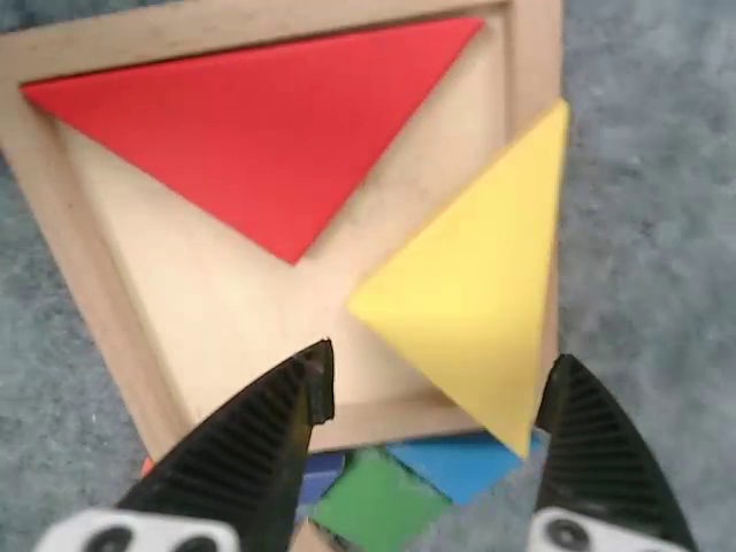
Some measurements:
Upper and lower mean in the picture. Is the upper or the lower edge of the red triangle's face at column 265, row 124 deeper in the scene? lower
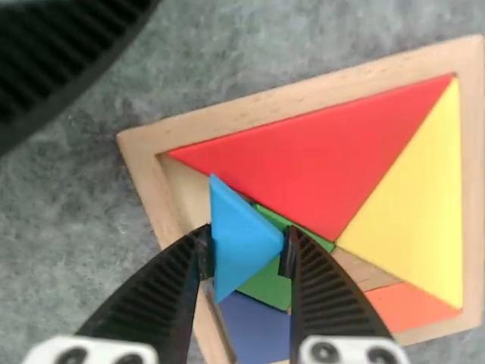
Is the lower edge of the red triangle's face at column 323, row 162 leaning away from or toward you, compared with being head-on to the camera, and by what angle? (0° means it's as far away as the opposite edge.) 18 degrees away
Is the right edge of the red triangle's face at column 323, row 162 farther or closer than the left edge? farther
